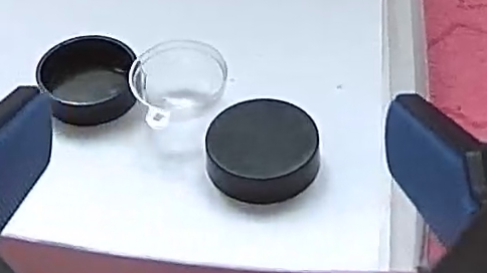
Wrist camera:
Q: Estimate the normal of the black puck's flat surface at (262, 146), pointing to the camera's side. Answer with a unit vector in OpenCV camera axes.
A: (-0.05, -0.67, -0.74)
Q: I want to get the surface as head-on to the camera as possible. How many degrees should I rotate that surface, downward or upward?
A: Turn it down by 41°.
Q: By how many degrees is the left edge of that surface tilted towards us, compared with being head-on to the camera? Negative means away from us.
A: -3
